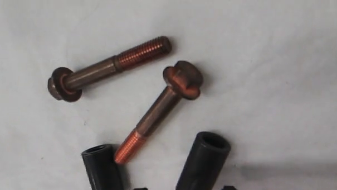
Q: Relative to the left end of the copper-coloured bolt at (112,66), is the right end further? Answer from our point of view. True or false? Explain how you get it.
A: Ends: right (170,42); left (49,92)
Axis, left to right (right, down, forward): [0.85, -0.28, -0.45]
Result: false
